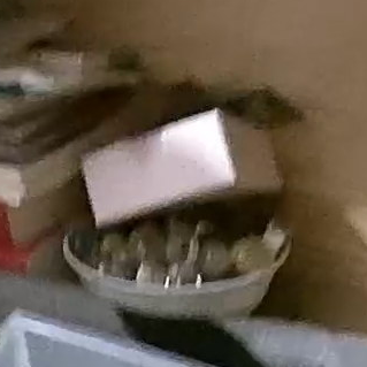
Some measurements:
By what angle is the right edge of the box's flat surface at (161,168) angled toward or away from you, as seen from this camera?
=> 25° toward me
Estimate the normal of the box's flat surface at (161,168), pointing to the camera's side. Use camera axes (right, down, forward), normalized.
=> (-0.39, 0.06, -0.92)
